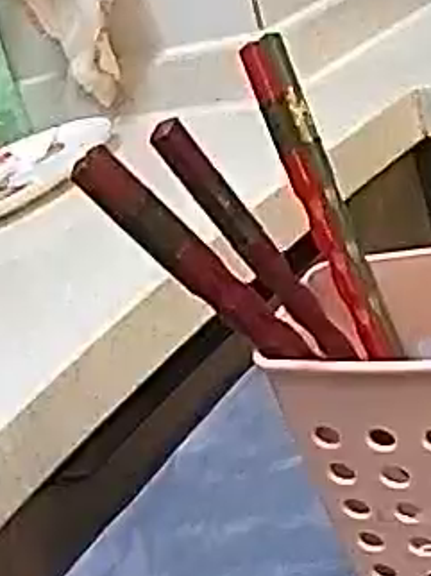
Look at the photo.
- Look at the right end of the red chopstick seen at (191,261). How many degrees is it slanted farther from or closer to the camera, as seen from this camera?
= Farther by 18 degrees.
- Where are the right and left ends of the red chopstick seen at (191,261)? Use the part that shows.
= (303,363) and (82,157)
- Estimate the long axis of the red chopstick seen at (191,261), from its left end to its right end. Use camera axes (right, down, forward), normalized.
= x=0.71, y=0.62, z=0.34
